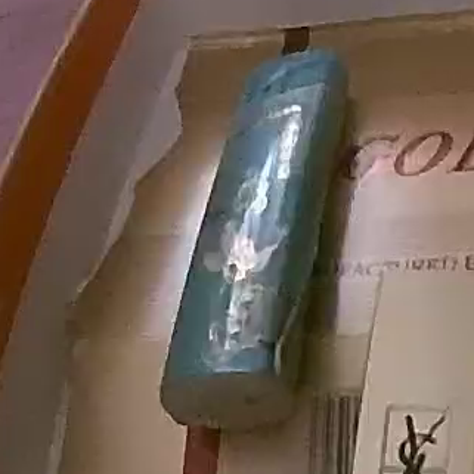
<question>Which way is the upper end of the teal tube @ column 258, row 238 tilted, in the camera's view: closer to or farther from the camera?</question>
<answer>farther</answer>
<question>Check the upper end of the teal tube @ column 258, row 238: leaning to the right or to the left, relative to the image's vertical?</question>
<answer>right</answer>
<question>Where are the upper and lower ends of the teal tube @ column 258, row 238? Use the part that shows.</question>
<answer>column 309, row 44 and column 222, row 434</answer>
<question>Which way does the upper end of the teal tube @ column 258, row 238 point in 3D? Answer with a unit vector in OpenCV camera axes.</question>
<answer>(0.19, -0.75, 0.64)</answer>
